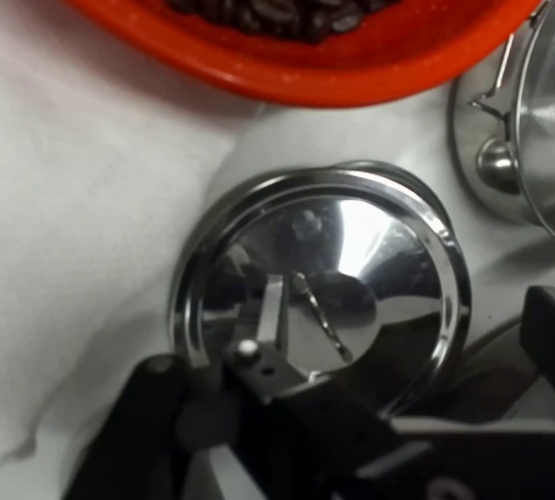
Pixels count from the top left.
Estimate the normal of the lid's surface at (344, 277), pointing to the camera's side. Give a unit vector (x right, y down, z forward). (0.23, 0.17, -0.96)
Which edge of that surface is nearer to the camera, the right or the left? Left
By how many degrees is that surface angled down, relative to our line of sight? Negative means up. 13
